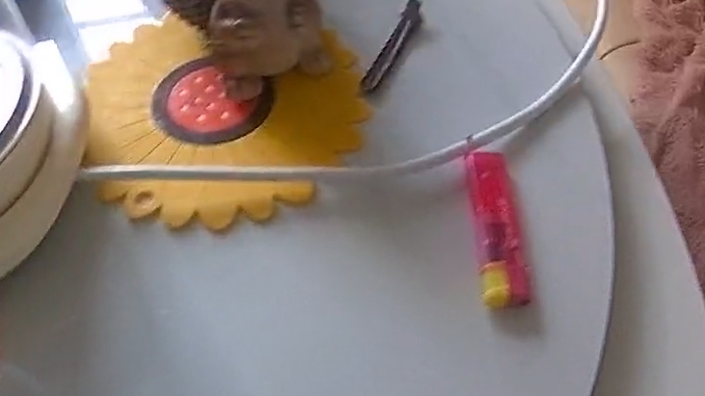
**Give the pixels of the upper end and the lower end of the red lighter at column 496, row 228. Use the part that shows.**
column 481, row 150 and column 507, row 308

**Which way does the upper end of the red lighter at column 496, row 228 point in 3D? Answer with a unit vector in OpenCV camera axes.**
x=-0.03, y=-0.77, z=0.64

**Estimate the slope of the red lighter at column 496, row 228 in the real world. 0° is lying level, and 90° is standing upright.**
2°.

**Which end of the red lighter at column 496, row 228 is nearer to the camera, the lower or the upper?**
Lower.

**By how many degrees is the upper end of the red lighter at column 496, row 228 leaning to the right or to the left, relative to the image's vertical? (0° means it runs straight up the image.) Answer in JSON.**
{"direction": "left", "degrees": 9}

